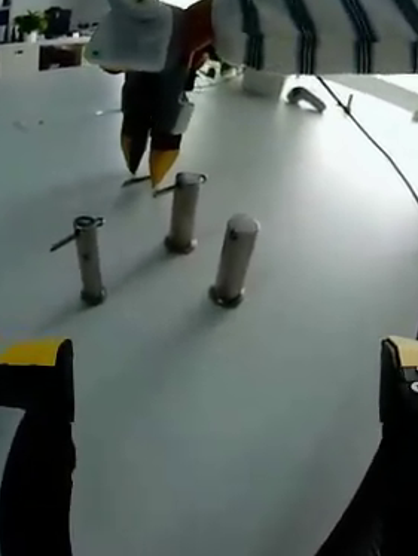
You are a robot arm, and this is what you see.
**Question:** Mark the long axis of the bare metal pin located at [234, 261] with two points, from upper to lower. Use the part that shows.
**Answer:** [245, 215] and [223, 306]

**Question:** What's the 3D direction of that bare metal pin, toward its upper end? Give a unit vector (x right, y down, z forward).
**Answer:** [0.13, -0.71, -0.69]

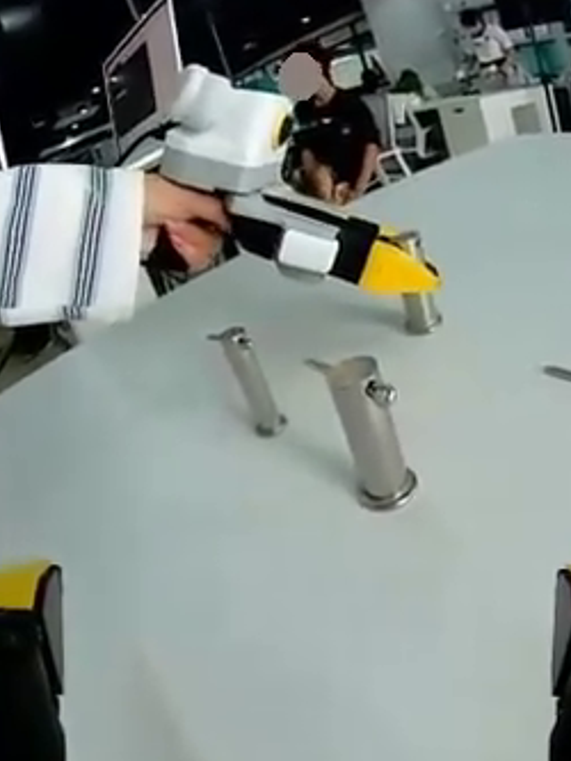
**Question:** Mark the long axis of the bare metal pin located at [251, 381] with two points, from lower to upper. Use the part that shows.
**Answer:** [275, 435] and [228, 327]

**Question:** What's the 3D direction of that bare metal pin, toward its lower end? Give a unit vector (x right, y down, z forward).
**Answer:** [0.32, 0.80, 0.51]

